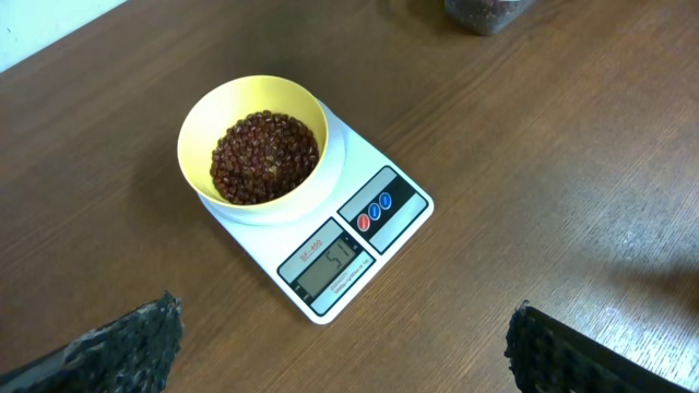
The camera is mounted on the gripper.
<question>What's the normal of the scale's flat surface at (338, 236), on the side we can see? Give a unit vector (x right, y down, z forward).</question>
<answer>x=0.06, y=-0.32, z=-0.94</answer>
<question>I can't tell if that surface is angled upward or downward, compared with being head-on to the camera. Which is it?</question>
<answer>Upward.</answer>
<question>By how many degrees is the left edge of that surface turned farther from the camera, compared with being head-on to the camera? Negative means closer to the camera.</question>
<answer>-2</answer>
